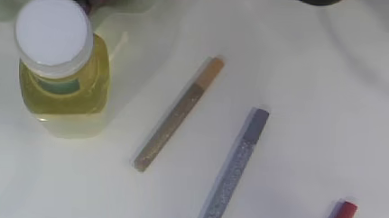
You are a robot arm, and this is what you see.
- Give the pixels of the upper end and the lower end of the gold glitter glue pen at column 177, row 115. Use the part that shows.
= column 220, row 58 and column 137, row 169
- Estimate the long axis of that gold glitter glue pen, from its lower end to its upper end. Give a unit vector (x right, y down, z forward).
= x=0.57, y=-0.78, z=0.25
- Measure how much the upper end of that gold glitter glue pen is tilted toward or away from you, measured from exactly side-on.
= 13° away
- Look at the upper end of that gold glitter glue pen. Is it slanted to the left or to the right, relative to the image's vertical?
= right
